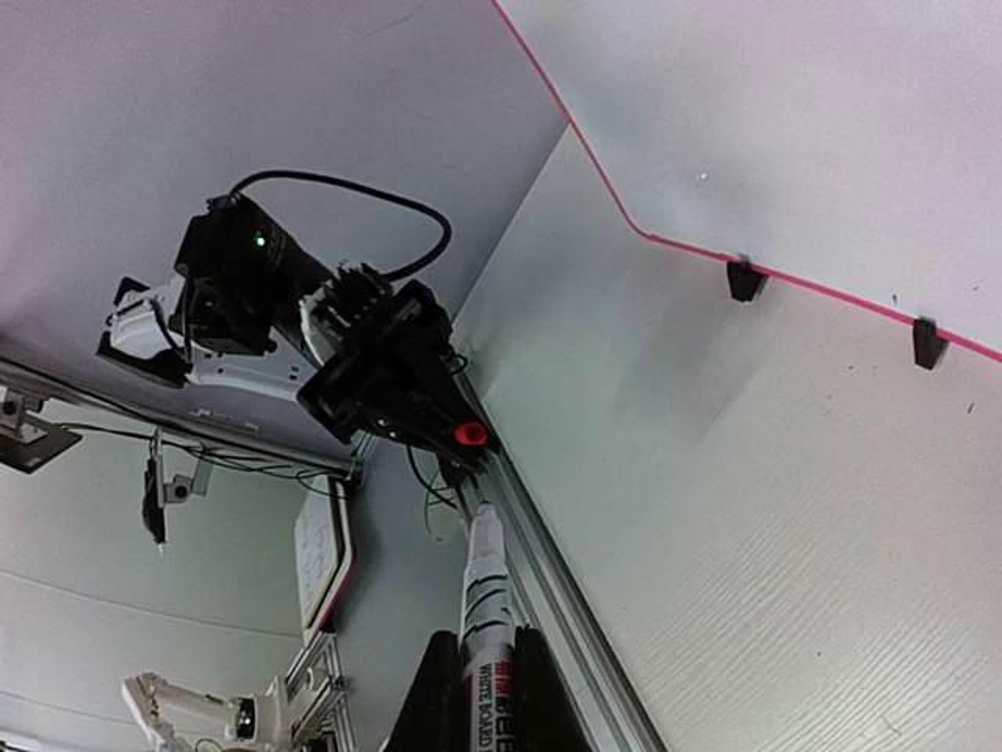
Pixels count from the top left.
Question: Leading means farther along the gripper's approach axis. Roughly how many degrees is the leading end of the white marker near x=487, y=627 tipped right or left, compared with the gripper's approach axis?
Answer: 1° left

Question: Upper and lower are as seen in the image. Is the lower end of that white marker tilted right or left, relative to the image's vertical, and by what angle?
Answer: 2° right

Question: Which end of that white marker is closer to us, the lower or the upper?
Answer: lower

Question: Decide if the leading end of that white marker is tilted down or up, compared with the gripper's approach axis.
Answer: down

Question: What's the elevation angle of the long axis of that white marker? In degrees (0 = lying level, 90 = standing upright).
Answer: 24°

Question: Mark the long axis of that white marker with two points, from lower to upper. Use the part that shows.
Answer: x=491, y=751 and x=483, y=503

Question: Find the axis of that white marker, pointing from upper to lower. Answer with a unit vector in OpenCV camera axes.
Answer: [0.04, 0.22, -0.98]

